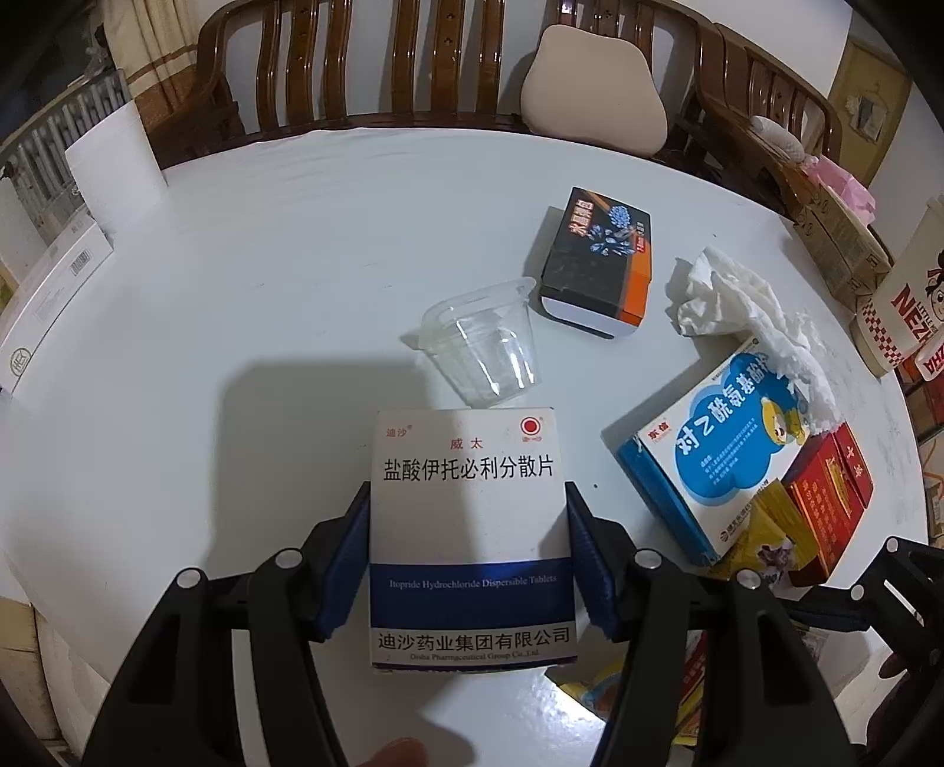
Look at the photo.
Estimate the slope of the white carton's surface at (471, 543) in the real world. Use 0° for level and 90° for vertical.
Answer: 2 deg
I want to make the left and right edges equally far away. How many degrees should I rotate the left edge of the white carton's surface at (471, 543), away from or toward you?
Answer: Turn it away from me by 1 deg
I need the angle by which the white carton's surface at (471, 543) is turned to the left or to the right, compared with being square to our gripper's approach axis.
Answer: 0 deg
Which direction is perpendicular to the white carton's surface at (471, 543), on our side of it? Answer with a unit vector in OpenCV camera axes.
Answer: x=0.02, y=-0.50, z=-0.87
